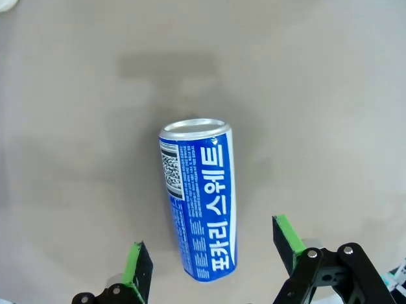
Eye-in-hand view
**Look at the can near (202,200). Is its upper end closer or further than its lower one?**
closer

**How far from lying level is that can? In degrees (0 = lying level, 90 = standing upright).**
2°

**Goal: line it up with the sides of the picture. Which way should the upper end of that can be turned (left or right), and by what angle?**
turn it right by 7°

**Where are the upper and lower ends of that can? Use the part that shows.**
(193,119) and (212,281)

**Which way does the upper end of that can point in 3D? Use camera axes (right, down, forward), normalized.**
[-0.10, -0.95, -0.30]

